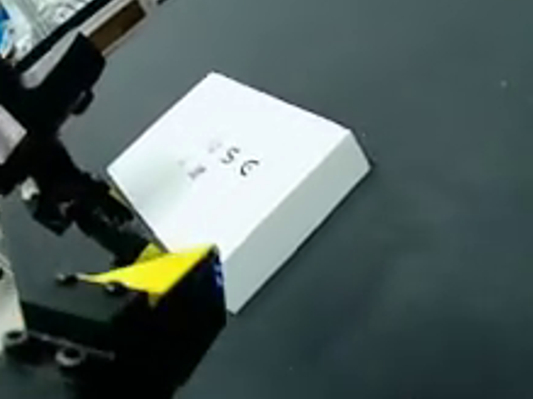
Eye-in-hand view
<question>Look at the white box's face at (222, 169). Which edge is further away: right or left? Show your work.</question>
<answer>Normal (right, down, forward): [-0.47, -0.60, -0.65]
Result: left</answer>
